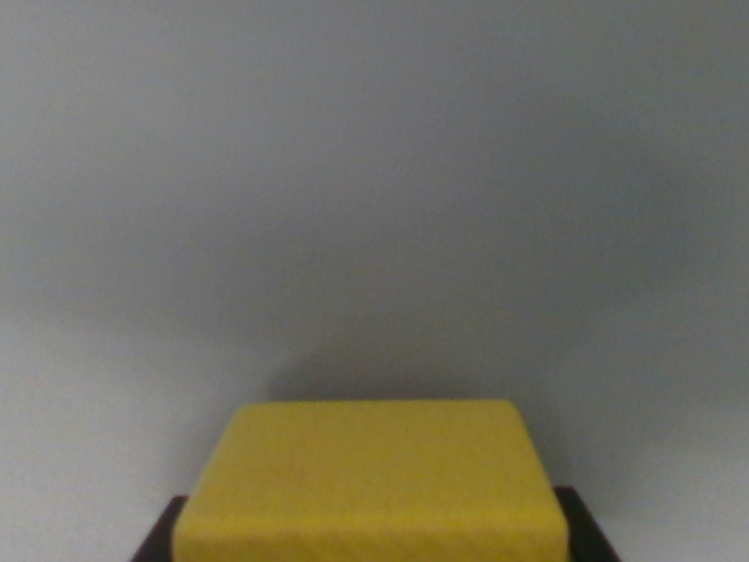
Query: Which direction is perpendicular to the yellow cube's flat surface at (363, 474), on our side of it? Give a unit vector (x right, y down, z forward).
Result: (0.00, -0.96, -0.27)
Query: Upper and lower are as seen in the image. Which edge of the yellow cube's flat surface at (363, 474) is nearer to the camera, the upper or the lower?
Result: lower
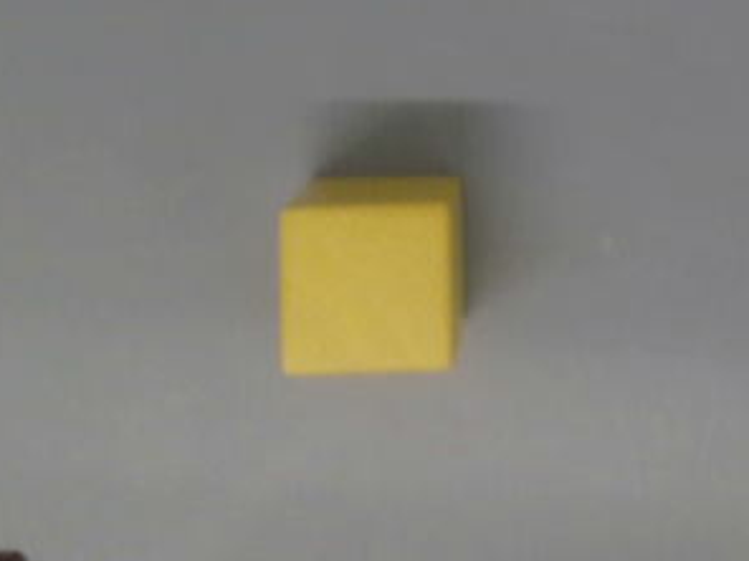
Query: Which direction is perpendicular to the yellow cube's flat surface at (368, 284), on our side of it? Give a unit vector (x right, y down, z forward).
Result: (-0.07, 0.19, -0.98)
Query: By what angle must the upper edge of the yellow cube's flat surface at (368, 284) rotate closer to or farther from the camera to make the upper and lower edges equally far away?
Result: turn it 11° farther from the camera
